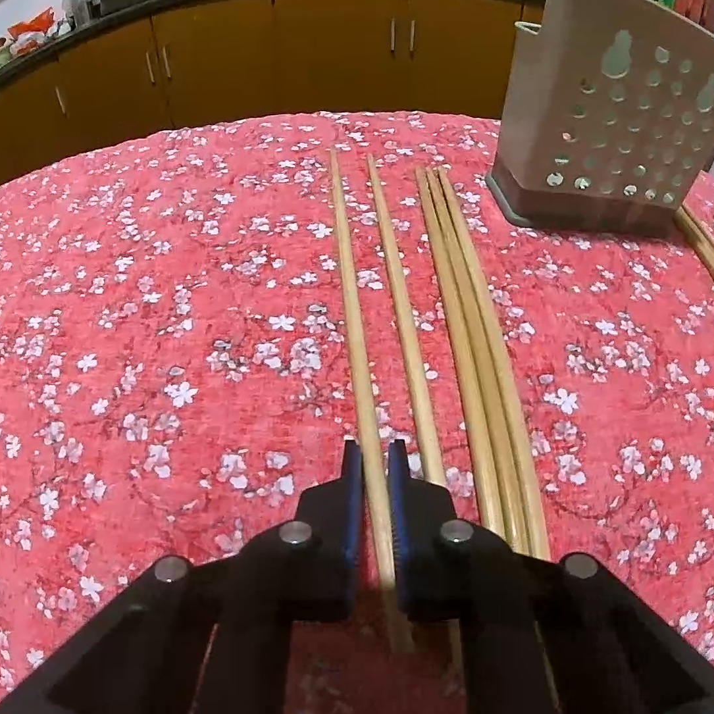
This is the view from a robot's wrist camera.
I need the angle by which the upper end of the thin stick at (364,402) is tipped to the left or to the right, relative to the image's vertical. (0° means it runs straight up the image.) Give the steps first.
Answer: Ends: upper (333,150); lower (398,652)
Result: 7° left
